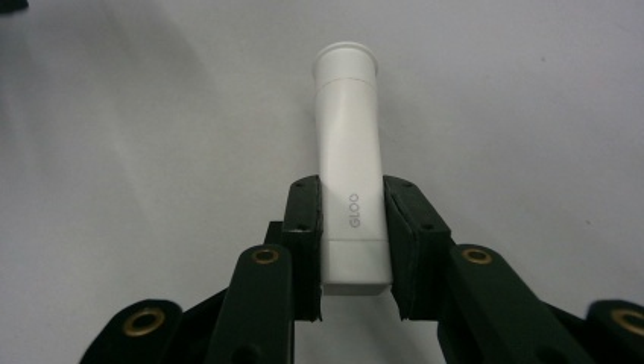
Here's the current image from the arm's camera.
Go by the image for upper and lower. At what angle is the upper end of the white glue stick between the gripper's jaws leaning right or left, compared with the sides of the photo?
3° left
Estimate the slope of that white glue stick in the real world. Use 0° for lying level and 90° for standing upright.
2°
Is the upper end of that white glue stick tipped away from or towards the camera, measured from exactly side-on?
away
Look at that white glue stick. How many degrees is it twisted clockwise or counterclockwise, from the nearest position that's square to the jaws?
1° counterclockwise
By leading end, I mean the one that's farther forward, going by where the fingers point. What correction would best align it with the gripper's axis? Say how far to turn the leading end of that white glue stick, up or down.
turn it 48° down
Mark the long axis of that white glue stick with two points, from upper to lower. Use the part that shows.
x=344, y=42 and x=356, y=295
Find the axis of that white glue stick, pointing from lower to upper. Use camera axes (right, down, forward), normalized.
x=-0.01, y=-0.91, z=0.41
